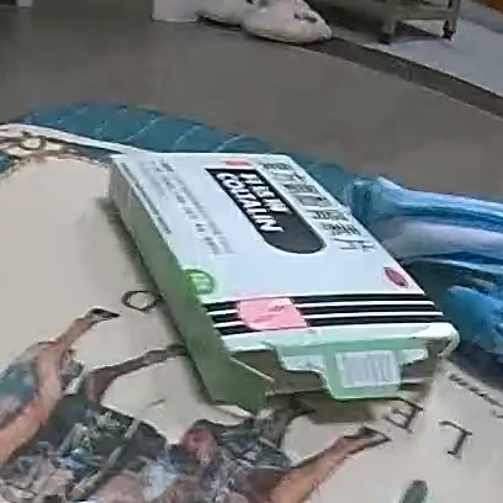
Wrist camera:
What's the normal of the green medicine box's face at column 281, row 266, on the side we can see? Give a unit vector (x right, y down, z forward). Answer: (0.12, -0.85, -0.51)
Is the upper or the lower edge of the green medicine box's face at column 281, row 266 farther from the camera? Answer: upper
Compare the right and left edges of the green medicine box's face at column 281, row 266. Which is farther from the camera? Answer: right
